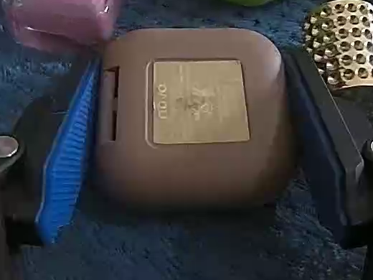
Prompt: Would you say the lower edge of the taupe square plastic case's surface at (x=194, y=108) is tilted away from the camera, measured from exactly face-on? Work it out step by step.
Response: Normal (right, down, forward): (0.06, -0.29, -0.95)
Result: No

